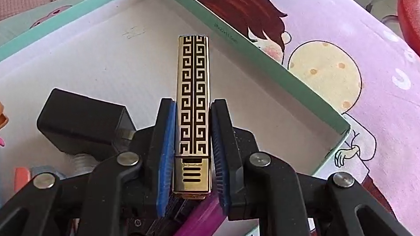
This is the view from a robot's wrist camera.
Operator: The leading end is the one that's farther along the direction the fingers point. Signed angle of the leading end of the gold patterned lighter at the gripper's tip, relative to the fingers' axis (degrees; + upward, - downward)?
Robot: 35
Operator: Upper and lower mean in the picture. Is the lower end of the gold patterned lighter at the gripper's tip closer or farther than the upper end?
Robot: closer
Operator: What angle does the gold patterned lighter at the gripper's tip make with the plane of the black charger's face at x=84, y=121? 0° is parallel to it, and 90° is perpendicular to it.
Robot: 2°
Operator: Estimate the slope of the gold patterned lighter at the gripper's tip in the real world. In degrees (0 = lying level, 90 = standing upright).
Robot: 7°
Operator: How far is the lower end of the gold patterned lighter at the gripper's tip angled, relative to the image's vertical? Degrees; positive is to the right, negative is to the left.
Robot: -2
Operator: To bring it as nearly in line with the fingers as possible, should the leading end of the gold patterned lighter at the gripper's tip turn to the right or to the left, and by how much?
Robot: turn it to the left by 2°
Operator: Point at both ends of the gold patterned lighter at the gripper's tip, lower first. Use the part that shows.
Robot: x=190, y=199 and x=195, y=34
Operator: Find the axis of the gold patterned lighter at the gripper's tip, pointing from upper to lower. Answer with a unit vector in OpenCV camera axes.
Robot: (0.01, 0.92, -0.39)
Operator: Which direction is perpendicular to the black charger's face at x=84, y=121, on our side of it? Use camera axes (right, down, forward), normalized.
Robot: (0.04, -0.43, -0.90)
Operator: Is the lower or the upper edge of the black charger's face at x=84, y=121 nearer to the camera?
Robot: the lower edge
